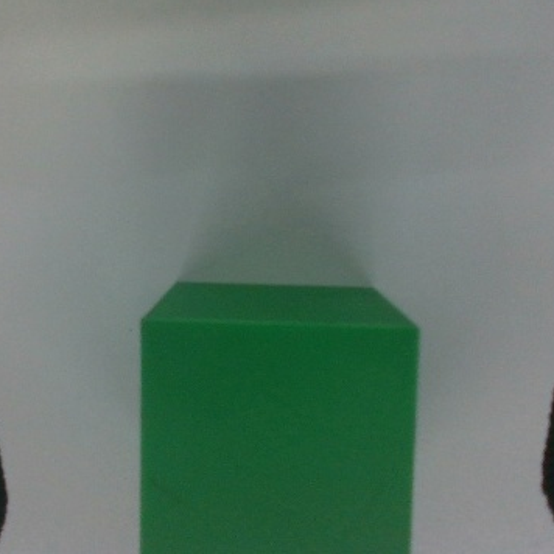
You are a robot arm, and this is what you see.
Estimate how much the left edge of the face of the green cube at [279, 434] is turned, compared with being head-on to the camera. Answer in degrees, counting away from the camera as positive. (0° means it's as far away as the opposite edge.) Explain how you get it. Normal (right, down, forward): [0.03, 0.12, -0.99]
Result: -2
